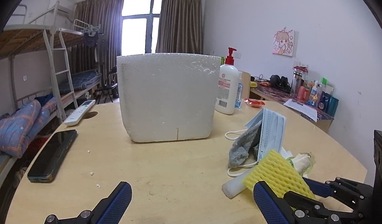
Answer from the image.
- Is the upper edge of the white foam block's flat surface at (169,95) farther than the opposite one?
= No
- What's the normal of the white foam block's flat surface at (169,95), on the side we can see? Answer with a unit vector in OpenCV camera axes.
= [0.23, 0.37, -0.90]
